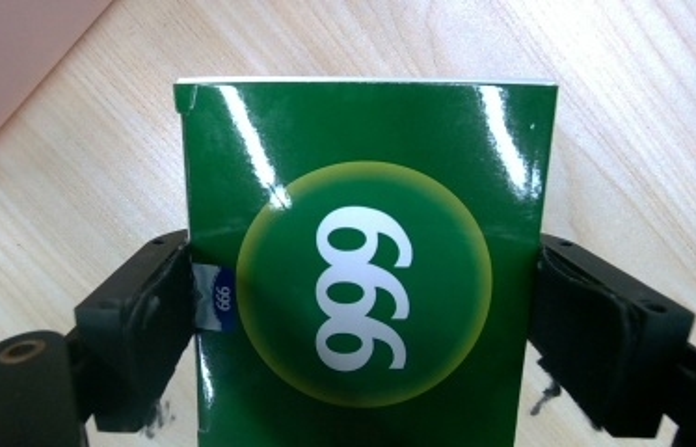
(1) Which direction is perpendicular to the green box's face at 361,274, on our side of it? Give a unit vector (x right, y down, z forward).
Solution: (0.03, 0.19, -0.98)
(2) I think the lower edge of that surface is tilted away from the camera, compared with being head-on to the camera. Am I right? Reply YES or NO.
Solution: YES
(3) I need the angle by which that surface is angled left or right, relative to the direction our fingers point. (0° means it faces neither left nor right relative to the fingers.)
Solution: 3° left
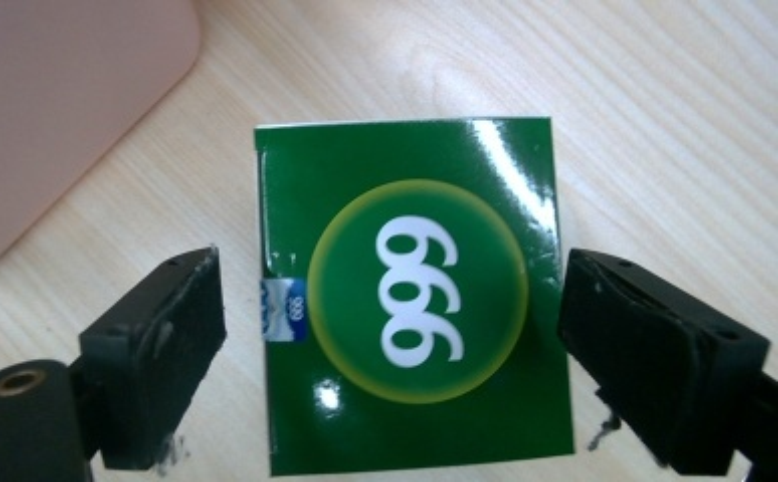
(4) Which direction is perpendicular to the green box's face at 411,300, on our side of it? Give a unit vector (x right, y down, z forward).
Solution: (0.11, -0.04, -0.99)
